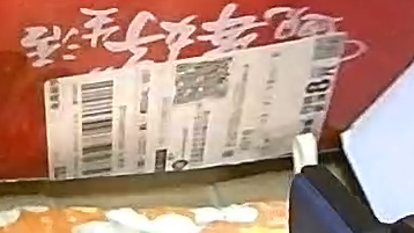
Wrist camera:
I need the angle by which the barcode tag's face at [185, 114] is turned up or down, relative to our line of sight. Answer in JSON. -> {"direction": "down", "degrees": 49}
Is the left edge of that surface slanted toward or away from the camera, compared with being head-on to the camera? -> toward
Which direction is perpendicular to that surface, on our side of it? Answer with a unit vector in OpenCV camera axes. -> (0.31, 0.72, -0.62)
